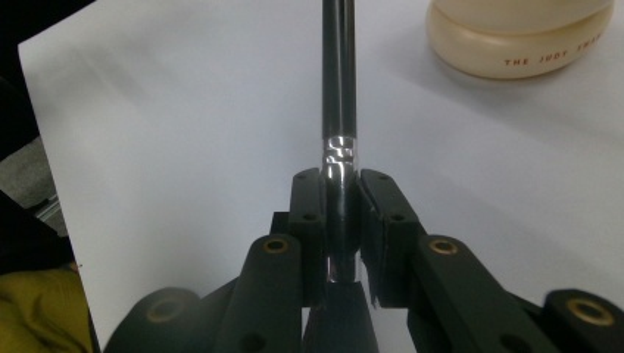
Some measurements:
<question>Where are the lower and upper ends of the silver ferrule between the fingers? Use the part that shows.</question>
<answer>[344, 281] and [338, 136]</answer>
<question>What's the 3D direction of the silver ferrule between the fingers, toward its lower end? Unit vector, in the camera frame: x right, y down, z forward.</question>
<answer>[0.03, 0.99, -0.14]</answer>
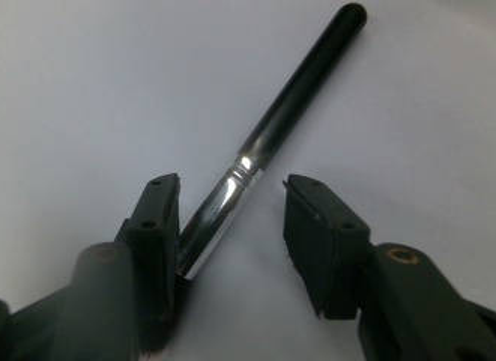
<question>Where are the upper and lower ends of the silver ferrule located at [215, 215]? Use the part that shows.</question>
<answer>[251, 159] and [177, 272]</answer>
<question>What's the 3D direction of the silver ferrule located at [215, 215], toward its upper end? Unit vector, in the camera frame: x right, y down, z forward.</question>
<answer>[0.53, -0.83, 0.15]</answer>
